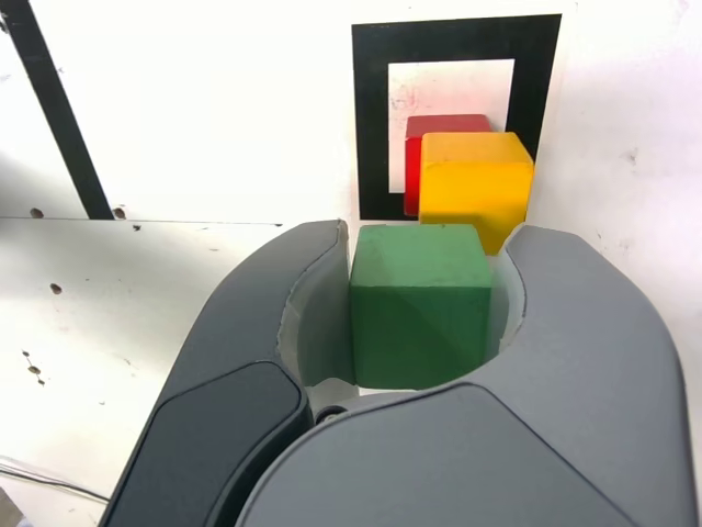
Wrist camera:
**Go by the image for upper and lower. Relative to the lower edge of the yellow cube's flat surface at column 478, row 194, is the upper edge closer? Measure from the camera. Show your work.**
Normal (right, down, forward): [-0.14, 0.47, -0.87]
Result: Yes

